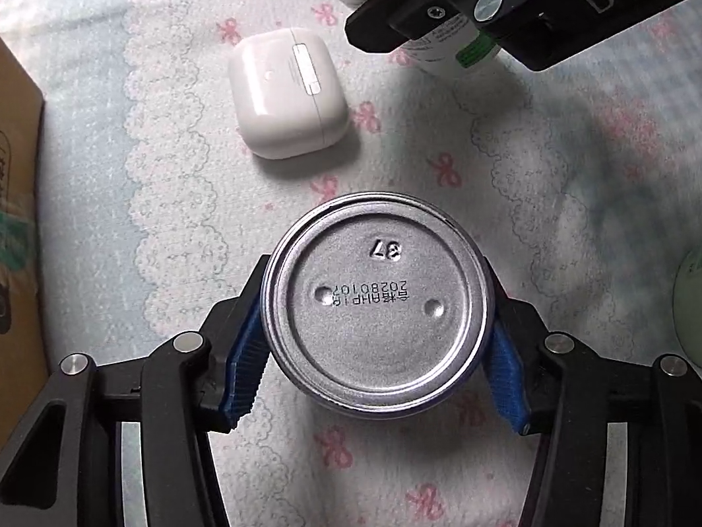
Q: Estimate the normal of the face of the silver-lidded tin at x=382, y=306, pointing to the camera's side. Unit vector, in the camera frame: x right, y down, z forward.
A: [0.05, -0.18, -0.98]
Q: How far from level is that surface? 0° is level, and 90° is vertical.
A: 1°
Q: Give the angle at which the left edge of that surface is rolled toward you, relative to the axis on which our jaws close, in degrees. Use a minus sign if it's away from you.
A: 5
